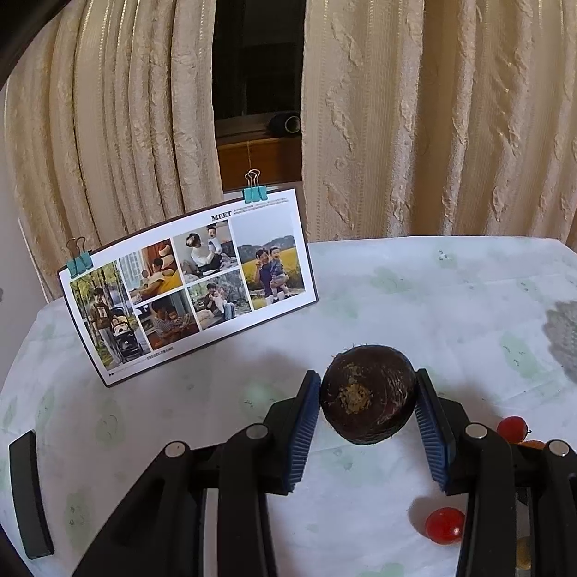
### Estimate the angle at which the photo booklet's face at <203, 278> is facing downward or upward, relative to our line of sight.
11° downward

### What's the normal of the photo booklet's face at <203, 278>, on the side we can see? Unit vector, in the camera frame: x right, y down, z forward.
[0.34, 0.22, -0.91]

